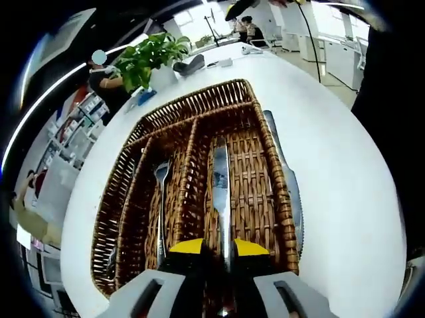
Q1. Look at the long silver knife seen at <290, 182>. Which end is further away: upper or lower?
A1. Upper.

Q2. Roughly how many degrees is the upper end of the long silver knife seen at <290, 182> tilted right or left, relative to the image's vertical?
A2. Left by 15°.

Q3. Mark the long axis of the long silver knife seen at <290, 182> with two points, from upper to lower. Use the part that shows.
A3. <264, 110> and <303, 256>

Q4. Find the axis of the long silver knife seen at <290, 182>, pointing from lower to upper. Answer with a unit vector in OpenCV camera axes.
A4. x=0.03, y=-0.78, z=0.63

